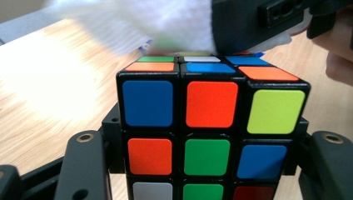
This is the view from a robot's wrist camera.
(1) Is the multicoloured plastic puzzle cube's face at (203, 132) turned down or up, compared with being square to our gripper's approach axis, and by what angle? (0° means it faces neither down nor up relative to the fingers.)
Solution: 3° down
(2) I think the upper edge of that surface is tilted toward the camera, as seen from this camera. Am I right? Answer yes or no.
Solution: Yes
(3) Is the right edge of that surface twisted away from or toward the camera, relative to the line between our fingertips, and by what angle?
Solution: 3° toward
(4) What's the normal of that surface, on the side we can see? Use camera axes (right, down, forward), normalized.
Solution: [-0.05, 0.36, -0.93]
